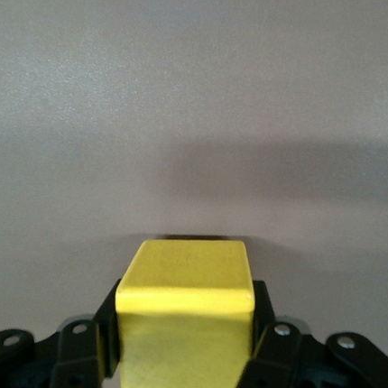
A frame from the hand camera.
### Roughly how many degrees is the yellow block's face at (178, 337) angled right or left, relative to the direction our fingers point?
left by 1°

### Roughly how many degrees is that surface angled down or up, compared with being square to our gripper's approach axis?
down by 3°

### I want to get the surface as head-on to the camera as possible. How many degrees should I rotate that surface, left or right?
turn it right by 7°

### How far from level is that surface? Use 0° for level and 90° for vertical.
2°

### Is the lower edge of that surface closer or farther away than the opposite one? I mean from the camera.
farther away

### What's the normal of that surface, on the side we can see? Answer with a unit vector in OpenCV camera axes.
(-0.07, 0.23, -0.97)

